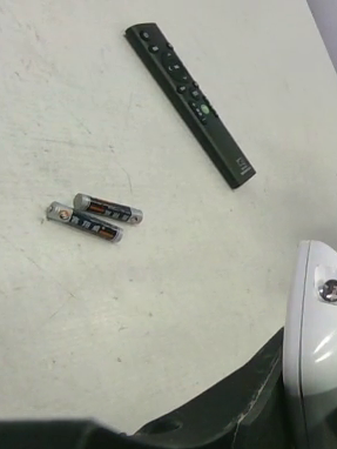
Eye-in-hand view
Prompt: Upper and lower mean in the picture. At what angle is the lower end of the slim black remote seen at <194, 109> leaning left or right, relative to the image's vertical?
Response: 34° right

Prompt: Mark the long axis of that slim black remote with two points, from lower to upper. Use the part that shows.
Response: <244, 182> and <135, 23>

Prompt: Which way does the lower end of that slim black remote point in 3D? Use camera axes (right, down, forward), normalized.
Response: [0.59, 0.80, 0.08]

